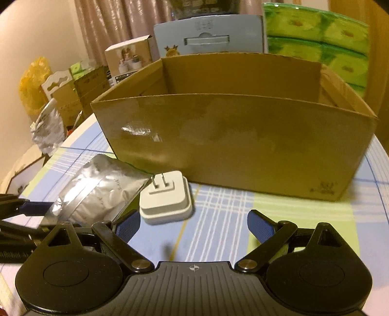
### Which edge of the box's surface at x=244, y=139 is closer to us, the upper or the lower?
the upper edge

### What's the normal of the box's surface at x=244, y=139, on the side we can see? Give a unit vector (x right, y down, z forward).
(-0.31, 0.68, -0.67)

